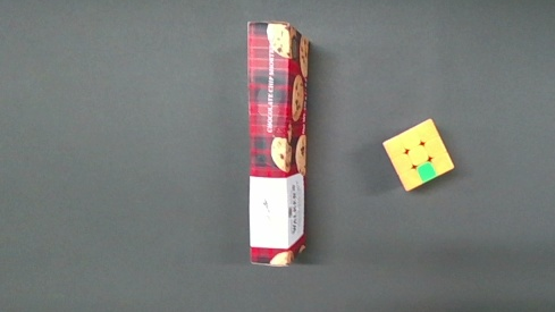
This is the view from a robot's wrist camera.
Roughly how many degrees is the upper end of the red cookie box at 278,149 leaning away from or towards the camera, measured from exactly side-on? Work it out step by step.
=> Ends: upper 283,22; lower 275,264
Axis, lower to upper (right, down, forward): x=0.05, y=-1.00, z=-0.02
Result: 0 deg.
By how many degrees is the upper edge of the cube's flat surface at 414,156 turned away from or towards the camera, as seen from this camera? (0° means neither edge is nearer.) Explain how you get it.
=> Normal (right, down, forward): x=-0.34, y=0.04, z=-0.94
Result: Towards by 2 deg.
